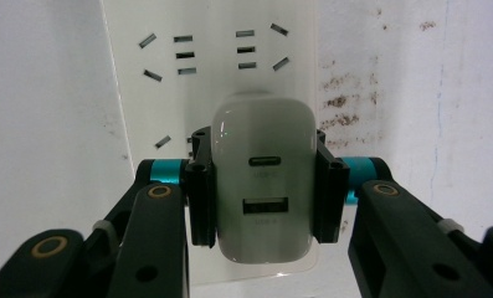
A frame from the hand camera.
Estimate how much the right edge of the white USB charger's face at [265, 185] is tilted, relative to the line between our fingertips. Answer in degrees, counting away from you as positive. 1
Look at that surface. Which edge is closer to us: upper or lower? upper
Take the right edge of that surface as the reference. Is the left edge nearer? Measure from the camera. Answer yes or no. yes
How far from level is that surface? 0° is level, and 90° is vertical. 6 degrees
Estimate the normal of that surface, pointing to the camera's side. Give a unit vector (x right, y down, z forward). x=0.08, y=0.15, z=-0.99
